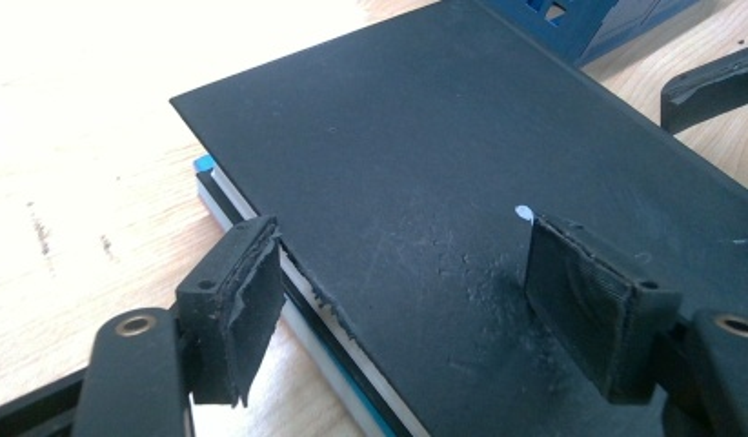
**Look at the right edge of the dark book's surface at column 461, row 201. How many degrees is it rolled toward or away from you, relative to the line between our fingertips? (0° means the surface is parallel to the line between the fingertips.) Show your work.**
Normal (right, down, forward): (0.14, -0.52, -0.84)
Line between the fingertips: (1.00, 0.00, 0.03)
Result: away by 7 deg

